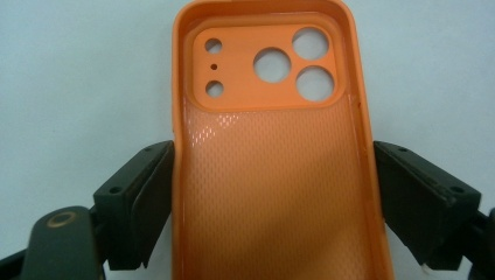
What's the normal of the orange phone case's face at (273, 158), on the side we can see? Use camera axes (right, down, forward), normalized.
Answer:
(0.00, -0.19, -0.98)
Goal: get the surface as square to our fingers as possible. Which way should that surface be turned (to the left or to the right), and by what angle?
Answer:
0°
